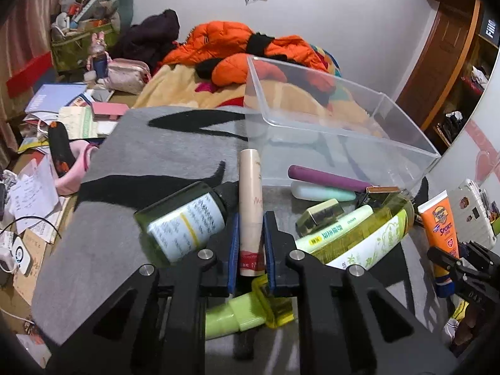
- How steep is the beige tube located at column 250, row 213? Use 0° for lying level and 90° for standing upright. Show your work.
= Ends: upper column 250, row 148; lower column 251, row 277
Axis, lower to upper (right, down, forward): x=-0.01, y=-0.94, z=0.34
Up: x=0.21, y=-0.59, z=-0.78
Result: 17°.
